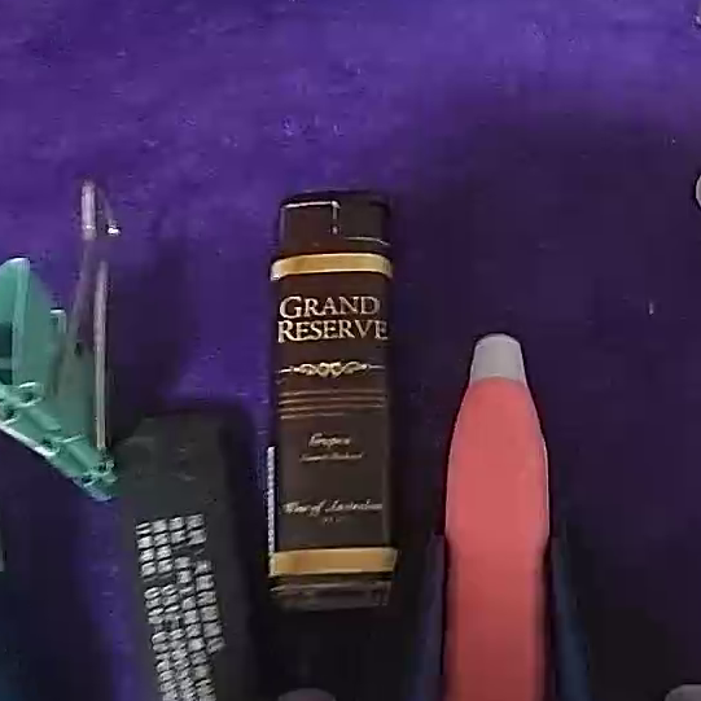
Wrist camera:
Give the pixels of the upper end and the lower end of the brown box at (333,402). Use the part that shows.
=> (326,193) and (347,610)
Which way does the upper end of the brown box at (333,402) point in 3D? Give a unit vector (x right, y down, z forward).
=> [-0.05, -0.90, 0.43]
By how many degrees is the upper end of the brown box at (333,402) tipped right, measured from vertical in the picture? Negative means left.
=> -3
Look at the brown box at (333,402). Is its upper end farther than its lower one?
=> yes
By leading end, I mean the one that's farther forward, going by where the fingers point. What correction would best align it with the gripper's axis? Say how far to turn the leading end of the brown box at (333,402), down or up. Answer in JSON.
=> {"turn": "down", "degrees": 50}
